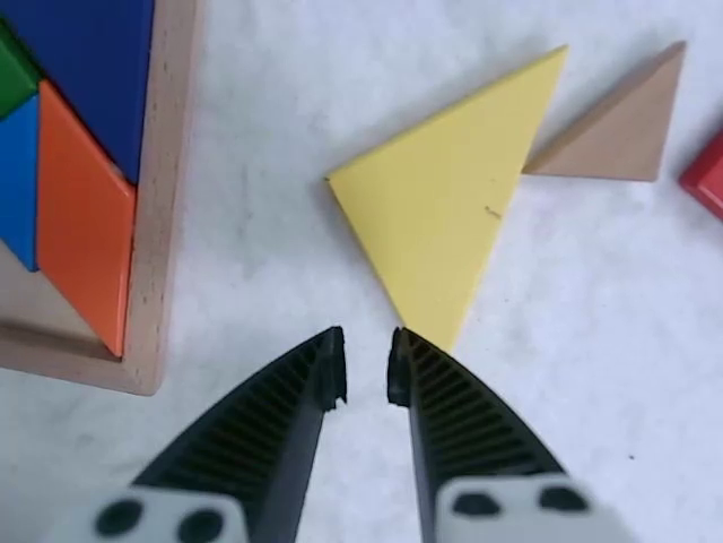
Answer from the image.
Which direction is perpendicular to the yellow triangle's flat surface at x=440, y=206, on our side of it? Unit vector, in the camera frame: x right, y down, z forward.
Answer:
(-0.01, 0.30, -0.96)
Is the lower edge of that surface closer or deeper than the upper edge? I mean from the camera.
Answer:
deeper
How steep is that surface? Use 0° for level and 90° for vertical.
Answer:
0 degrees
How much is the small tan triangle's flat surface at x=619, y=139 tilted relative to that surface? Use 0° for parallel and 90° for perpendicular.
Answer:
1 degree
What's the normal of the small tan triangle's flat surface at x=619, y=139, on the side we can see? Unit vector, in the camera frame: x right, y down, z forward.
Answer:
(-0.01, 0.28, -0.96)
